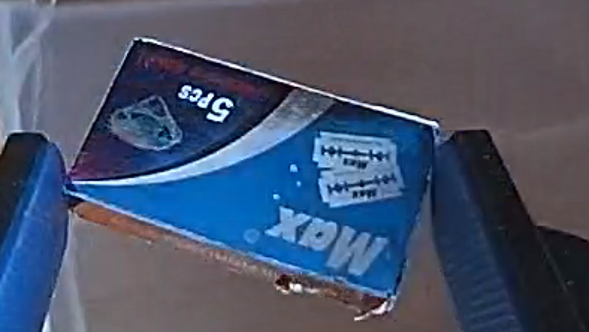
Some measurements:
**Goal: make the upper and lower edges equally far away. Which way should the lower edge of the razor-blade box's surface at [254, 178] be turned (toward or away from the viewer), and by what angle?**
turn it 31 deg away from the viewer

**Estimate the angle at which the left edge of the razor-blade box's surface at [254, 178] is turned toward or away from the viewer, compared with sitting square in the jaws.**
2 deg toward

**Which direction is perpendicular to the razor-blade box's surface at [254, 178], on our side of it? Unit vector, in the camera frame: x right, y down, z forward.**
[0.08, -0.53, -0.84]

